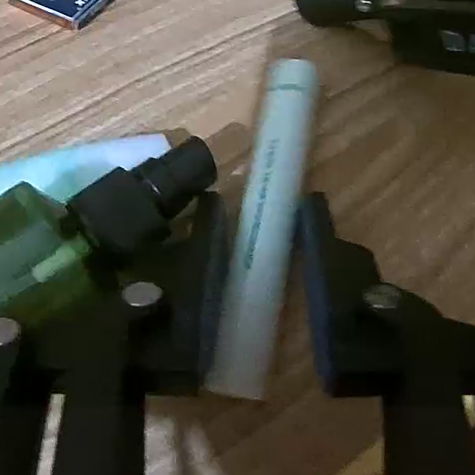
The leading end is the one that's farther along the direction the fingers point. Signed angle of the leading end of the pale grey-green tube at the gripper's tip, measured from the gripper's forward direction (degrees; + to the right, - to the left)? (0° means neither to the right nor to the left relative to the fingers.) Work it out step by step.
Ends: upper (295,58); lower (232,396)
Axis, lower to upper (right, down, forward): [0.19, -0.90, 0.40]
Fingers: [0.04, -0.55, 0.83]
Result: 11
